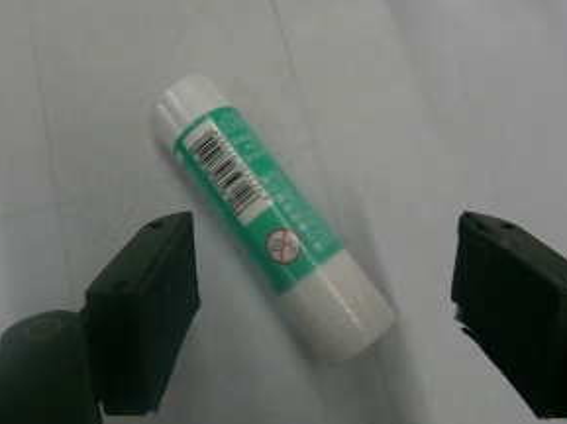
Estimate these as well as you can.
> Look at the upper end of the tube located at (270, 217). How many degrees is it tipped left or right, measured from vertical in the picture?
36 deg left
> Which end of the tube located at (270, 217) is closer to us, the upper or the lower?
the lower end
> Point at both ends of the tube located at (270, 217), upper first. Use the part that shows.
(174, 83) and (365, 349)
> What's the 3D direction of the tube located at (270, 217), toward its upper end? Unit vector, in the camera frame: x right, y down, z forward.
x=-0.58, y=-0.80, z=0.13
